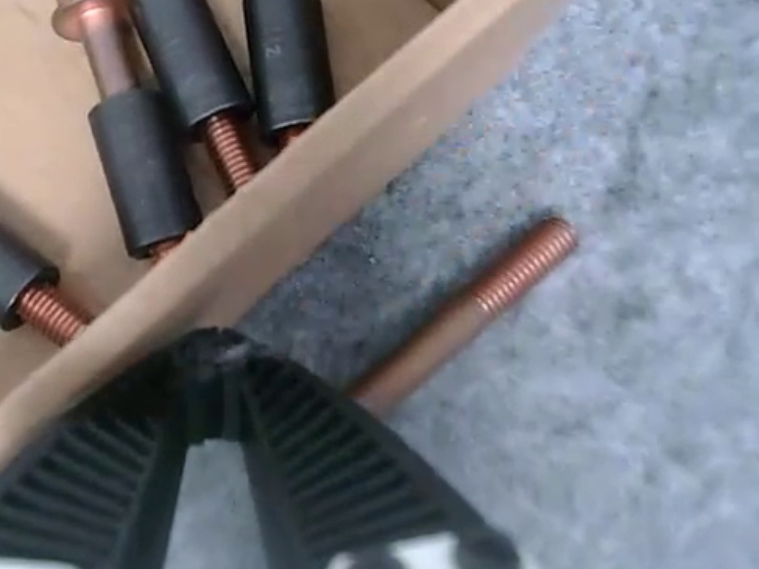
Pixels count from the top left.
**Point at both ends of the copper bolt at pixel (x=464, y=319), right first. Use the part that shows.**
(x=568, y=224) and (x=364, y=410)

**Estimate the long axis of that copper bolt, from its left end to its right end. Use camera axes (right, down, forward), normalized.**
x=0.73, y=-0.66, z=0.18

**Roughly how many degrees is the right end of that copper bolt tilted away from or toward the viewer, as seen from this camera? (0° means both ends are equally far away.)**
14° away

